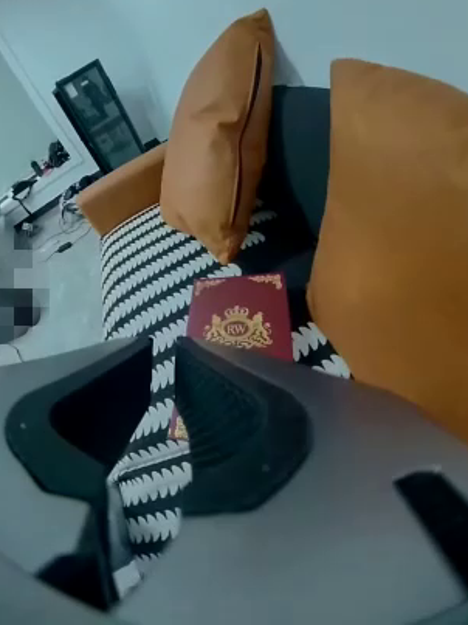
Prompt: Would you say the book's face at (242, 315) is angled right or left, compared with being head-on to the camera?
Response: Left

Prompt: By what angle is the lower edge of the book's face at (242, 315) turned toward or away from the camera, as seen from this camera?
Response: Toward the camera by 23 deg

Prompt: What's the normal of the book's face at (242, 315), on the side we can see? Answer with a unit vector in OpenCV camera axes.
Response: x=-0.18, y=-0.40, z=-0.90

